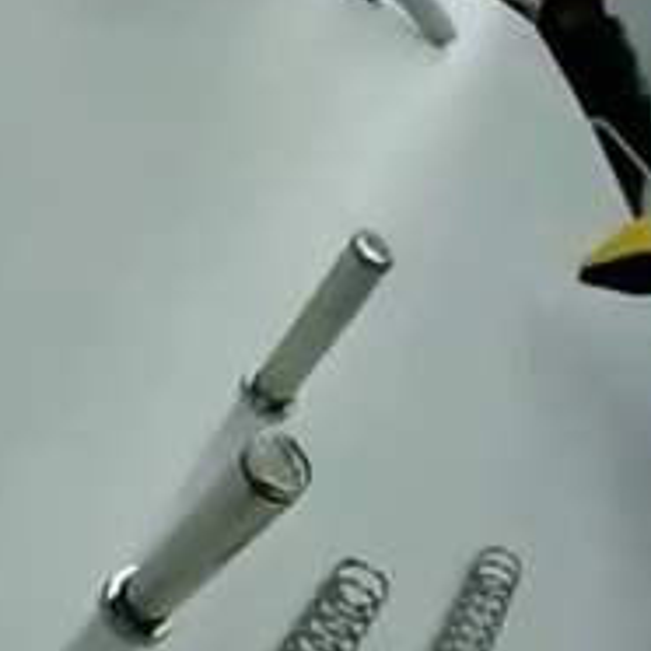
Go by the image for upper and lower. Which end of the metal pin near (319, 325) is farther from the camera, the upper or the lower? lower
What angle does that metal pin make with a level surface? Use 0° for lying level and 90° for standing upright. 89 degrees
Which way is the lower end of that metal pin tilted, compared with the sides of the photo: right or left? left
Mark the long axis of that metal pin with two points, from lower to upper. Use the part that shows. (255, 409) and (380, 239)
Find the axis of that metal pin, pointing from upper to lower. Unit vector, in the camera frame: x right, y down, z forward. [-0.52, 0.65, 0.56]
